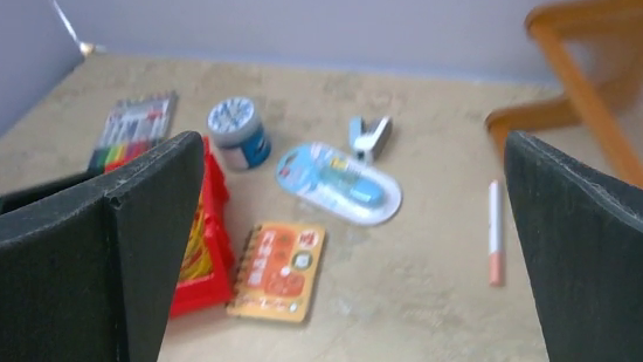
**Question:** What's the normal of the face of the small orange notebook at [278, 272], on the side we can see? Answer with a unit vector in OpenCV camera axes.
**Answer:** [-0.16, -0.62, -0.76]

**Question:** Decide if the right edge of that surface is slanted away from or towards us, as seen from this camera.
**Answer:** towards

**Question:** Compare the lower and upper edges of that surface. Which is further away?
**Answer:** upper

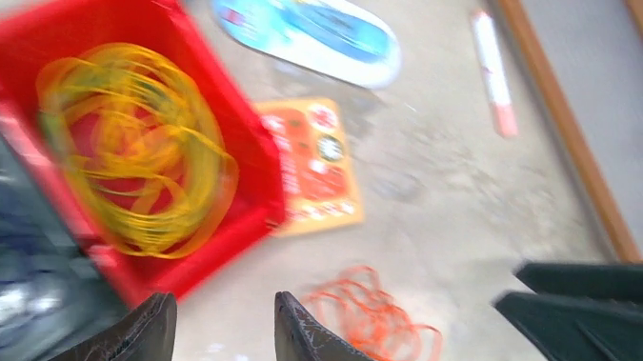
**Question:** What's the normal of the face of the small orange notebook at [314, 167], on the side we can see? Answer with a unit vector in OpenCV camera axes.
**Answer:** [0.47, -0.25, -0.85]

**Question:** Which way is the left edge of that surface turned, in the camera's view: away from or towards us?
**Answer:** towards

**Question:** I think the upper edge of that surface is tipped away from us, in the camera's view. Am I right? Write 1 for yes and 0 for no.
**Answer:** 1

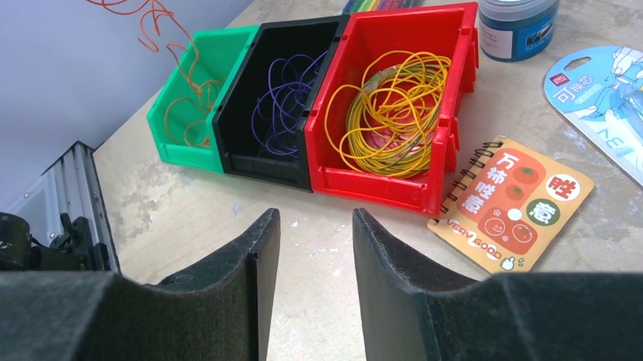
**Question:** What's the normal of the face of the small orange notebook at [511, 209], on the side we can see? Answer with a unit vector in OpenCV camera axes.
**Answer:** [-0.37, -0.40, -0.84]

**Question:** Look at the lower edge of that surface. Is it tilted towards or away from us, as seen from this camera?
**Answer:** towards

